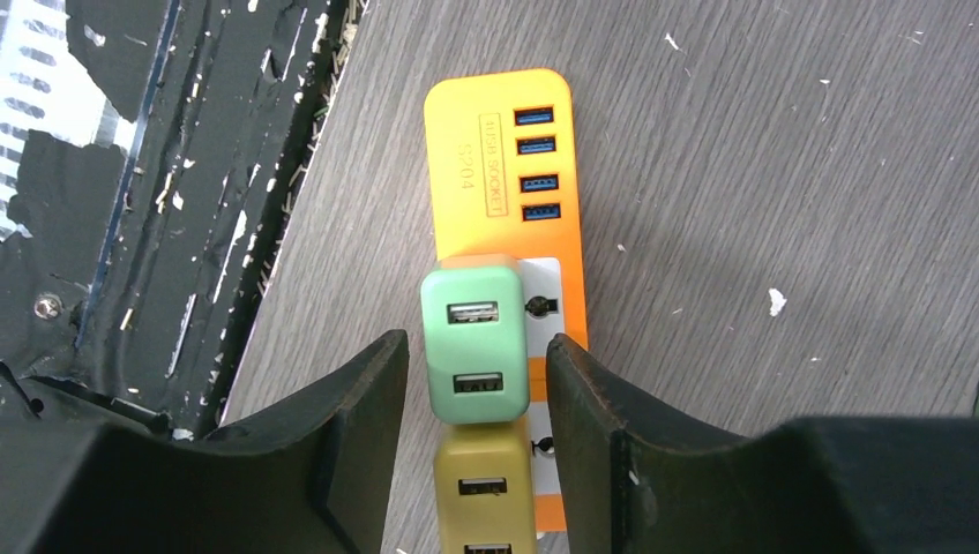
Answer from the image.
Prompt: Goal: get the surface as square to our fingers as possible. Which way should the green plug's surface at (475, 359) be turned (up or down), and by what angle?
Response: turn it 42 degrees down

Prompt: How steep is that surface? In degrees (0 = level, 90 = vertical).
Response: 2 degrees

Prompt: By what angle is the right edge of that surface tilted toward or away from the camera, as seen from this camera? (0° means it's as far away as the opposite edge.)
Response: 6 degrees toward

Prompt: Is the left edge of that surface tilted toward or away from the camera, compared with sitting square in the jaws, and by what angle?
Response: 5 degrees away

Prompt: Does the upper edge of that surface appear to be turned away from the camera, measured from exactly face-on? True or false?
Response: false

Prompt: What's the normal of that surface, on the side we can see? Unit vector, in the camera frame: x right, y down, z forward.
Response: (-0.07, 0.13, -0.99)

